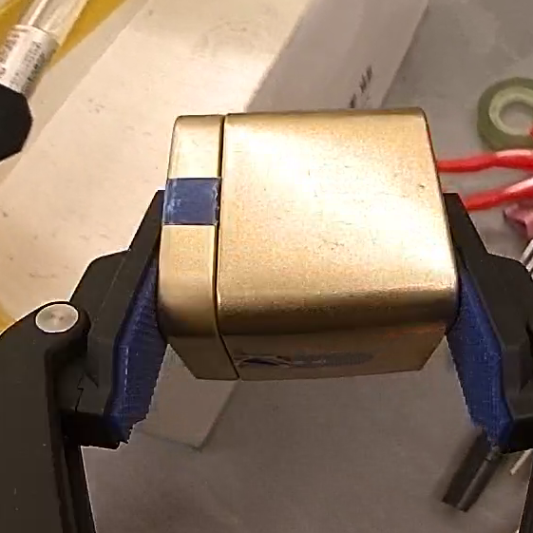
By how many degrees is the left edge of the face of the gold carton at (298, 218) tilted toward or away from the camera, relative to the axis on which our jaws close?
2° away
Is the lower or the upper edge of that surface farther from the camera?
upper
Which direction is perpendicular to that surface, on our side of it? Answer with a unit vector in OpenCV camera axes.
[-0.08, -0.38, -0.92]
